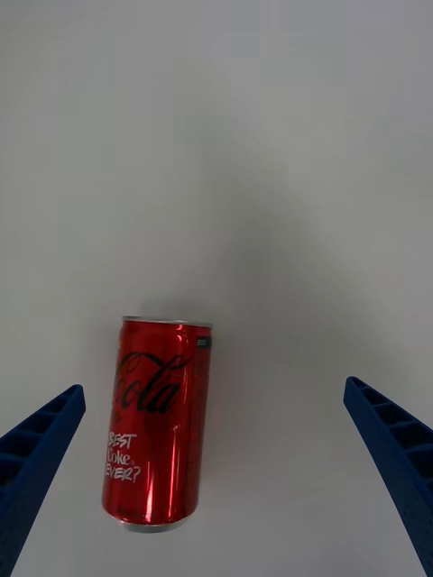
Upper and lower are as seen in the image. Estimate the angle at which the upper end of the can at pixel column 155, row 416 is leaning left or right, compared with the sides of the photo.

5 deg right

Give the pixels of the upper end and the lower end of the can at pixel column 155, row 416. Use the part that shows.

column 164, row 318 and column 145, row 532

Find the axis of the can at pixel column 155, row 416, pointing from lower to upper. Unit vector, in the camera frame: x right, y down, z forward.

[0.07, -0.99, 0.13]

